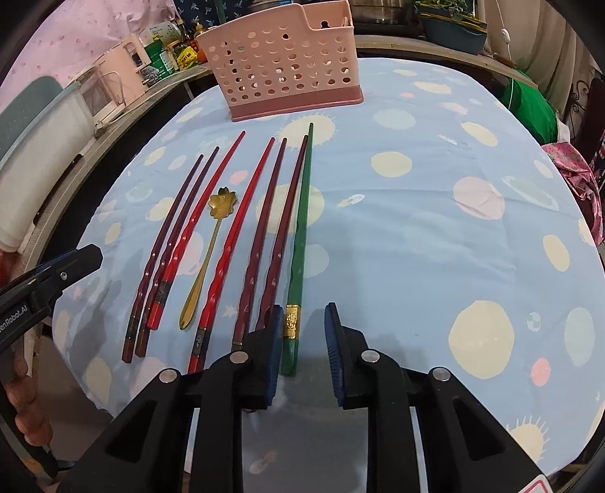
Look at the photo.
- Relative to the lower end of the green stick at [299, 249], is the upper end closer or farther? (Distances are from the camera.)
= farther
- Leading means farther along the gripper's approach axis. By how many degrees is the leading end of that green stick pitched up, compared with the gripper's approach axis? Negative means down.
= 44
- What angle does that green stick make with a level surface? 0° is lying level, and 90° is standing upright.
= 1°
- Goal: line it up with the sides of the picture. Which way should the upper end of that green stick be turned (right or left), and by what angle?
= turn it left by 5°
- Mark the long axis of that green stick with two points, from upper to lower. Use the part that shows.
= [311, 123] and [288, 375]
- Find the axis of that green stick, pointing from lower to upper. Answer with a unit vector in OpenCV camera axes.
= (0.07, -0.84, 0.54)
